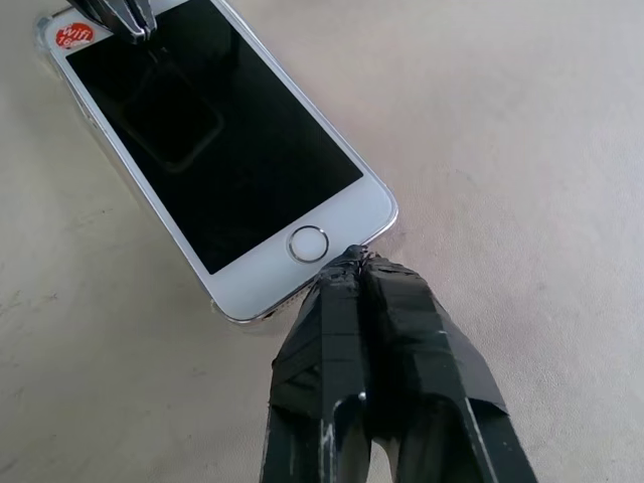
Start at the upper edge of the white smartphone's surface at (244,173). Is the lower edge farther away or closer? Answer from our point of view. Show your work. Normal (right, down, forward): (0.06, -0.33, -0.94)
Result: closer
